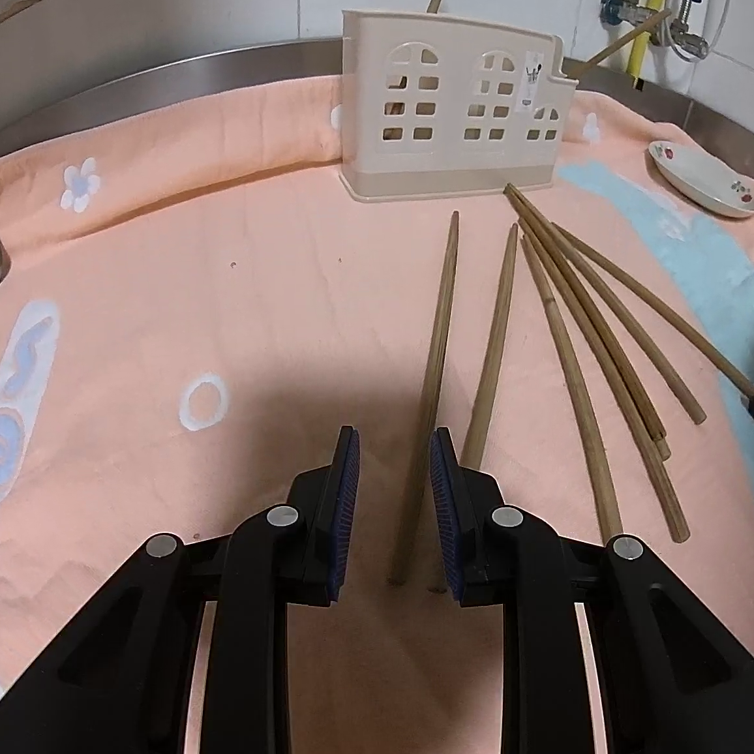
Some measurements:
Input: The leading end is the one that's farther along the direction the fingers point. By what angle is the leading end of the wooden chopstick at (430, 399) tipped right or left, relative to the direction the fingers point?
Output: right by 13 degrees
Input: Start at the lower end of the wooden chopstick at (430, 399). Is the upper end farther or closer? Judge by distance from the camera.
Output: farther
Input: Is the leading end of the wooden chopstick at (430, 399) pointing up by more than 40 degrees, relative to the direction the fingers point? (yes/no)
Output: no
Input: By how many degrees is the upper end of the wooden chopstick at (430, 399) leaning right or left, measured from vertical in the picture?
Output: right by 9 degrees
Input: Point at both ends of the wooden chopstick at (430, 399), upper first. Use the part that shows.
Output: (456, 210) and (396, 585)
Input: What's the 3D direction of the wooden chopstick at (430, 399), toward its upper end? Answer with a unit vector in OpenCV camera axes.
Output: x=0.21, y=-0.78, z=0.59
